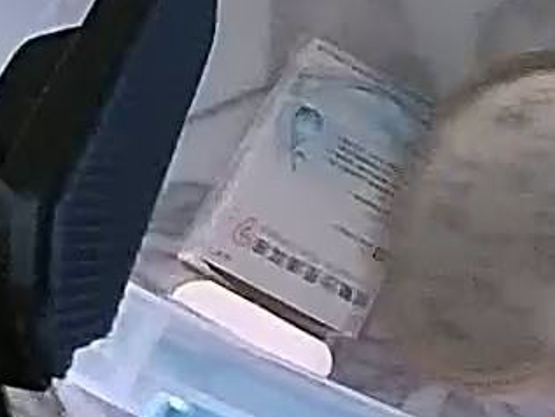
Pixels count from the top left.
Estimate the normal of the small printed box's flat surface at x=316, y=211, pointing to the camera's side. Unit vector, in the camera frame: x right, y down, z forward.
(0.18, -0.07, -0.98)
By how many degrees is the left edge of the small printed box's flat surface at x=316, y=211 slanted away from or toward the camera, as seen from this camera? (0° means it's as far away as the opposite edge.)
13° toward the camera
